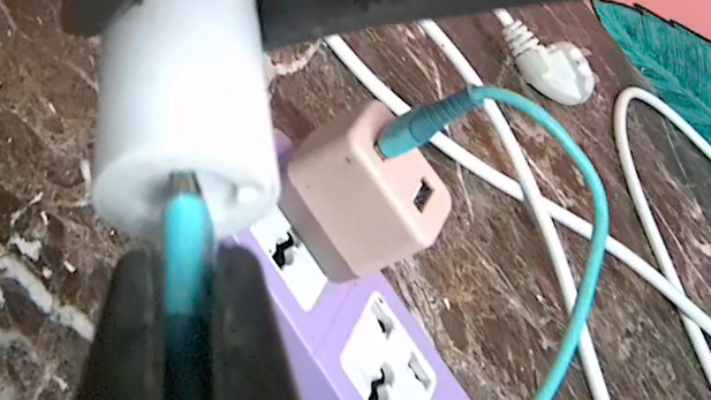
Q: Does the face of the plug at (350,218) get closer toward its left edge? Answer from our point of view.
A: no
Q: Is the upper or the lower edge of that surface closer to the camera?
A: upper
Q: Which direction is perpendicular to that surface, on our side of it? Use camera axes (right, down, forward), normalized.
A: (-0.44, 0.56, -0.70)
